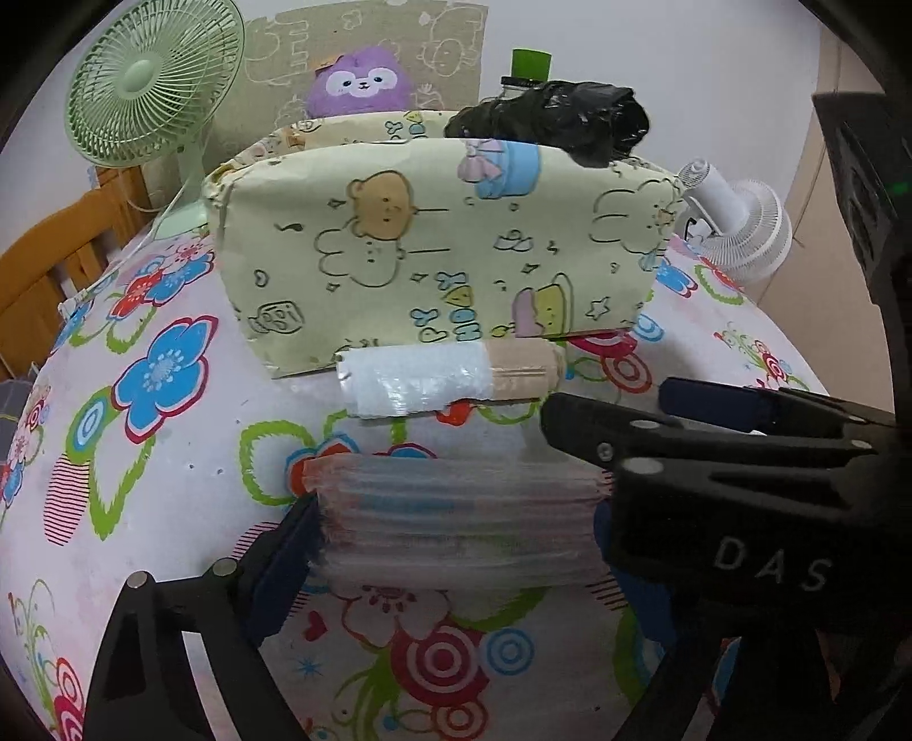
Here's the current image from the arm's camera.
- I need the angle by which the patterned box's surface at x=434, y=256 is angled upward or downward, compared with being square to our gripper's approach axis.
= 40 degrees down.
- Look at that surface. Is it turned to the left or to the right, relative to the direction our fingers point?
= Right.
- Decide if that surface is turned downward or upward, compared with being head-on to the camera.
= Down.
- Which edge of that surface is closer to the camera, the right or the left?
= Left.
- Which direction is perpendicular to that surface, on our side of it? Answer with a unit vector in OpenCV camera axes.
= (0.25, 0.75, -0.61)
